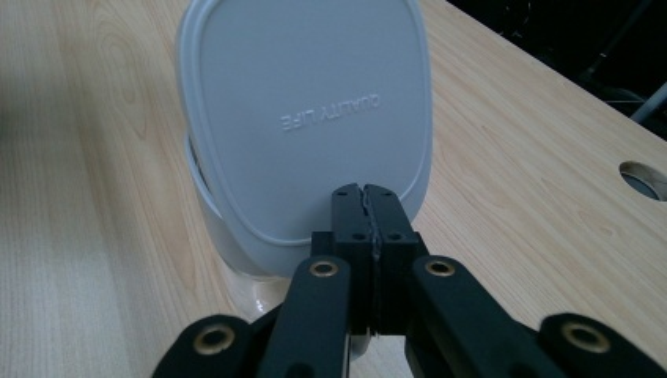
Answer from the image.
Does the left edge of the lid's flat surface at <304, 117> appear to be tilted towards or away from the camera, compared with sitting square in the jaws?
Towards

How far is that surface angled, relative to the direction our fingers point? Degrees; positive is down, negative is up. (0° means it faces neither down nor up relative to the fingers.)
-2

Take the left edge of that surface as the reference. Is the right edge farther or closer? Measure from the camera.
Farther

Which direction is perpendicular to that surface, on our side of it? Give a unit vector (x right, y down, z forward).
[0.46, 0.25, -0.85]

